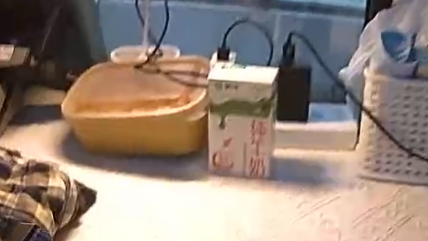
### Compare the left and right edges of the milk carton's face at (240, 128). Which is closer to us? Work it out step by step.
Normal (right, down, forward): [-0.23, 0.36, -0.90]
Result: Right

